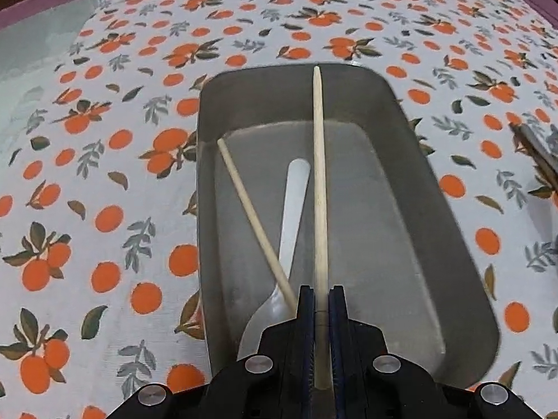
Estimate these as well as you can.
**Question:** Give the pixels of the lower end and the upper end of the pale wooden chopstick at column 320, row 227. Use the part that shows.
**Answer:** column 323, row 389 and column 318, row 65

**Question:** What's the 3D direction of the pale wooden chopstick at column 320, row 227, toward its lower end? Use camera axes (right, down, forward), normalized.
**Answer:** x=-0.06, y=0.81, z=-0.59

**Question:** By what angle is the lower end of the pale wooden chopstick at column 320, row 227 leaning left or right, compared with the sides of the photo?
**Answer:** 1° right

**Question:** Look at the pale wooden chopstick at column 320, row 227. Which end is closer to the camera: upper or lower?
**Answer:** lower

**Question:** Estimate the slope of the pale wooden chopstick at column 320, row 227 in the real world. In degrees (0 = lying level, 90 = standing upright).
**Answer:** 3°

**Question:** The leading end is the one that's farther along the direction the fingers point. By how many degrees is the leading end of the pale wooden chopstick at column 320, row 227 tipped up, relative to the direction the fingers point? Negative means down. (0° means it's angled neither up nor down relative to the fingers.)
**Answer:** 39

